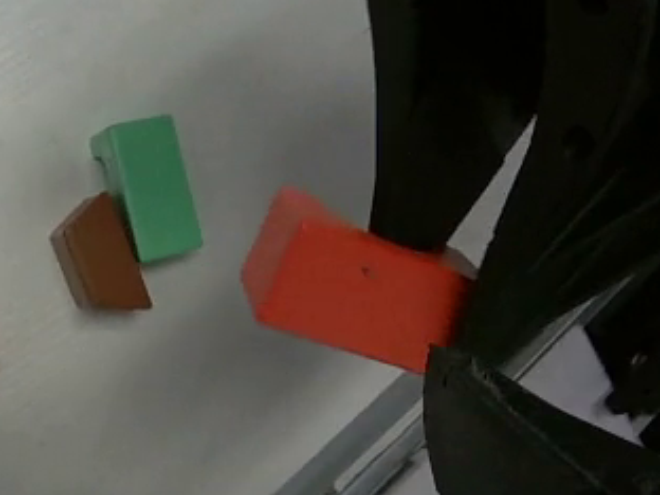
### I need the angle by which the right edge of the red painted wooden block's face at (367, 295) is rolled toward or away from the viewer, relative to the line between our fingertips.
away from the viewer by 7 deg

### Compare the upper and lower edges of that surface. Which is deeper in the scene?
the lower edge

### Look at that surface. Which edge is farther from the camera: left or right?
the right edge

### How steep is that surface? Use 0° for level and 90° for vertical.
26 deg

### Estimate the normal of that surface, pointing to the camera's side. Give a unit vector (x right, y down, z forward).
x=0.23, y=0.29, z=-0.93

